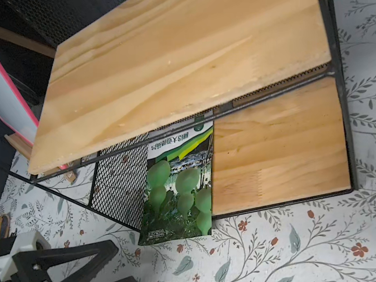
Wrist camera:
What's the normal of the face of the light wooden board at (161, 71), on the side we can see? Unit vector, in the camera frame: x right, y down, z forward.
x=-0.57, y=-0.51, z=-0.64

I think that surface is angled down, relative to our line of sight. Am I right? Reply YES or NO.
NO

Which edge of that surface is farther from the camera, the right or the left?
the left edge

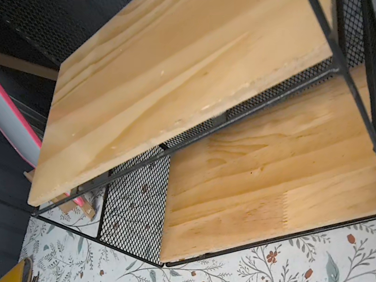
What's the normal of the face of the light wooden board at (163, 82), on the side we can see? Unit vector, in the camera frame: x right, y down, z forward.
x=-0.68, y=-0.51, z=-0.53

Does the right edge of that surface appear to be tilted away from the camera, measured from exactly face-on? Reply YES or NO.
NO

